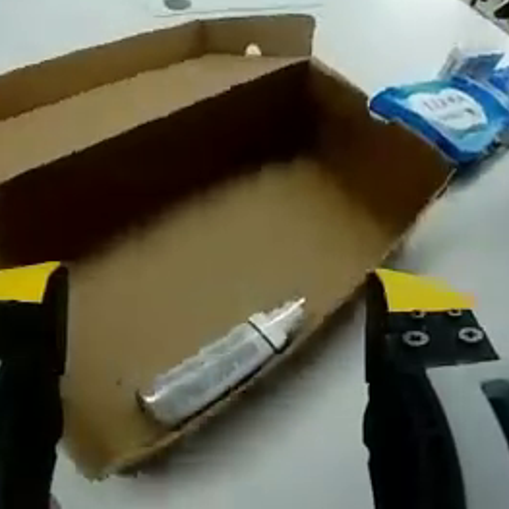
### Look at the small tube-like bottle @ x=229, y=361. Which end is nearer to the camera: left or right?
the left end

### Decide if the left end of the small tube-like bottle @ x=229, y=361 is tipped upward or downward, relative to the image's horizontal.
down

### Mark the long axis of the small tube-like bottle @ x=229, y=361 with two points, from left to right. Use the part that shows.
x=147, y=414 and x=305, y=301

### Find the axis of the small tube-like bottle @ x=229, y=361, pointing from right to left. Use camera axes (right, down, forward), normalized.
x=-0.71, y=0.50, z=-0.49

